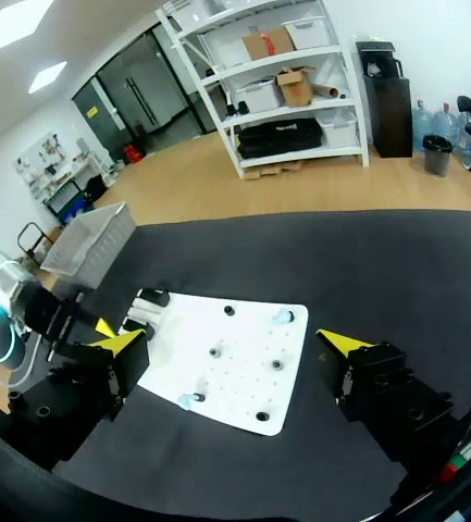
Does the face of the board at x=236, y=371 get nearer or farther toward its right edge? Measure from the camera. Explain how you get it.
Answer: Normal (right, down, forward): x=-0.37, y=-0.61, z=-0.70
Result: Nearer
